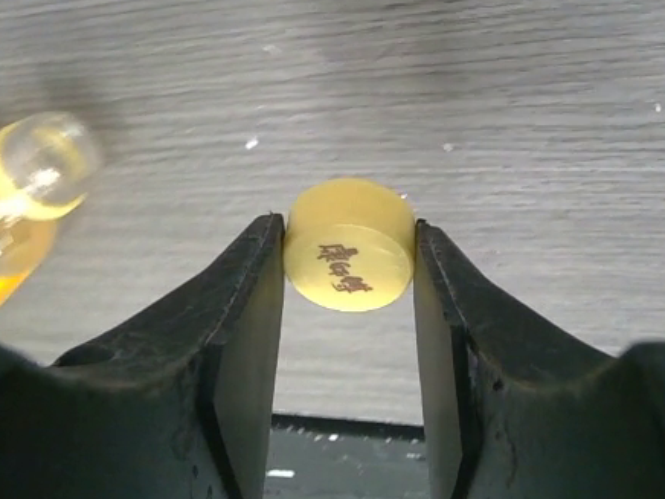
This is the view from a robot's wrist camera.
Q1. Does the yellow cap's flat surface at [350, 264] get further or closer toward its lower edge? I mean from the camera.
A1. further

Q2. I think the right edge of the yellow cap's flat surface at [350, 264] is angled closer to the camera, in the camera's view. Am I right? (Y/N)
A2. Y

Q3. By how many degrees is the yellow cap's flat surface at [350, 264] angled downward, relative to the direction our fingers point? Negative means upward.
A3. -14

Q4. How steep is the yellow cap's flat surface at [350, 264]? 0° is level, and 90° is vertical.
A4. 9 degrees

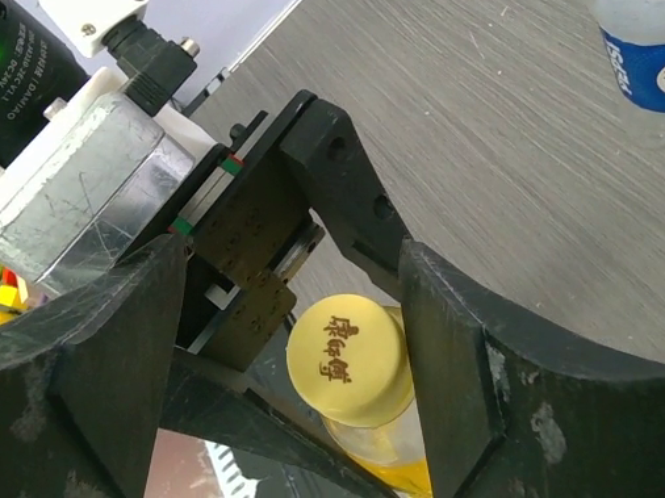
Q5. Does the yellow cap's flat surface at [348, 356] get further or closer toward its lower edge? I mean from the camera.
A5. closer

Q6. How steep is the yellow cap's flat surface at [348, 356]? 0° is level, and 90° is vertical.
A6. 13 degrees

